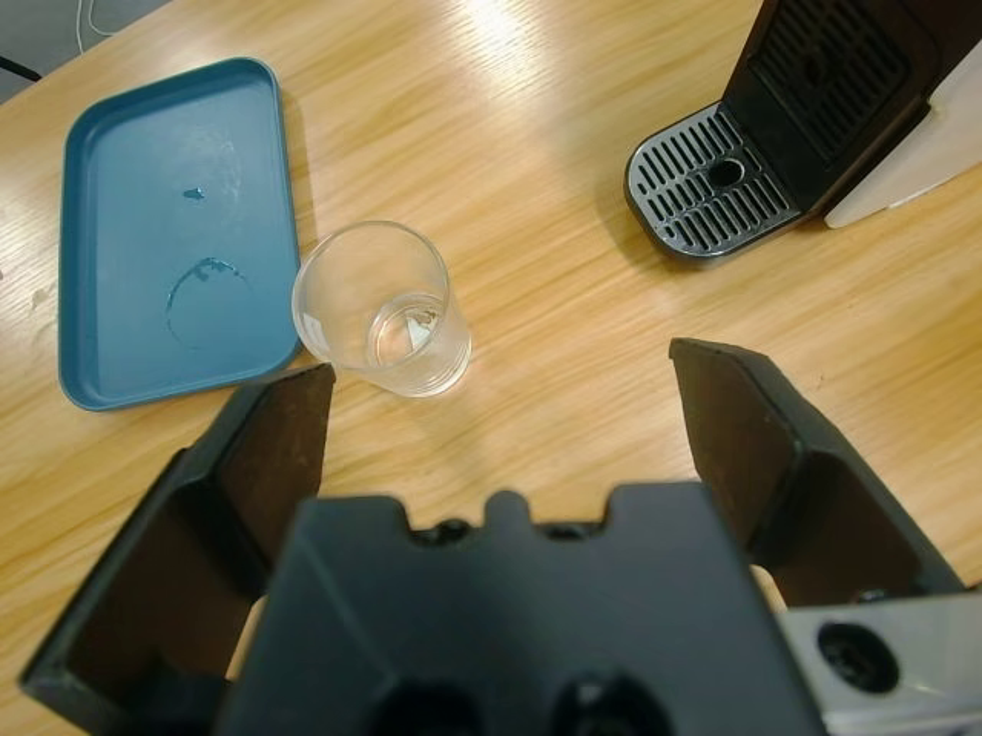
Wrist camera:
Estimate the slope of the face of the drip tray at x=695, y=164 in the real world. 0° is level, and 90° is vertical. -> 1°.
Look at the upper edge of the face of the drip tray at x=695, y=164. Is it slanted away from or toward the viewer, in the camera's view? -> Away.
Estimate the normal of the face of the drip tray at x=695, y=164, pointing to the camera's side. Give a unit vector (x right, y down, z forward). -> (-0.13, -0.22, -0.97)
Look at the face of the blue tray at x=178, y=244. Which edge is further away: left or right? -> Left.
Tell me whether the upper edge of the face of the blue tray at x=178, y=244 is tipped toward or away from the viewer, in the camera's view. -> Away.
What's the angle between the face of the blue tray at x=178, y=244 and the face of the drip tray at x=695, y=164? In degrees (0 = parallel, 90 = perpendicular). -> 1°.
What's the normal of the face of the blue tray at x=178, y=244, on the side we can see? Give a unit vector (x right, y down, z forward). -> (-0.12, -0.23, -0.97)
